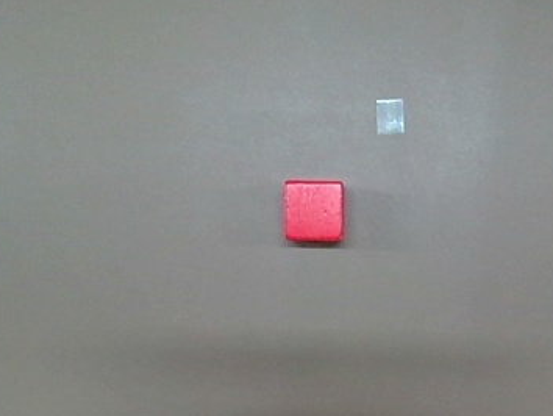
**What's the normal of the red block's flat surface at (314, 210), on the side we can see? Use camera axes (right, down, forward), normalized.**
[-0.13, 0.00, -0.99]

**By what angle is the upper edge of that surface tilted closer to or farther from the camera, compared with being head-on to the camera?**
0°

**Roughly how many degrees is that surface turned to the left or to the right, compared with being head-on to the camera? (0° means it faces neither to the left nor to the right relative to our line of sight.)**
to the left by 4°

